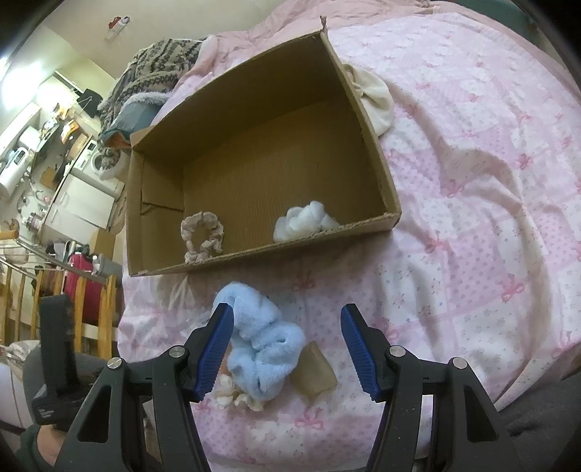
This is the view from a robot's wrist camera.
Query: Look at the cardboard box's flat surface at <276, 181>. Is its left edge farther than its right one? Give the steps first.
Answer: Normal (right, down, forward): (-0.41, -0.11, -0.91)
Result: Yes
